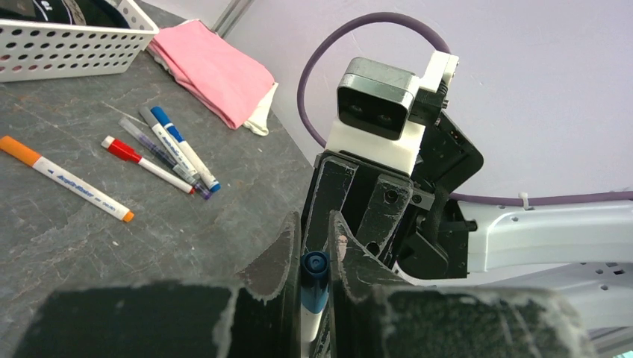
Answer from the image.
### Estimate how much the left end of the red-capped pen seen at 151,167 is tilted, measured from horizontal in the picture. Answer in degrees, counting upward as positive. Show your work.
Ends: left 104,139; right 193,192
Result: 30

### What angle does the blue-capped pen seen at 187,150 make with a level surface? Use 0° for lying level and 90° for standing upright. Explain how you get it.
Ends: lower 217,190; upper 154,107
Axis, upper to lower (right, down, forward): (0.62, 0.78, -0.08)
Up: (0.69, -0.59, -0.42)
Result: 0 degrees.

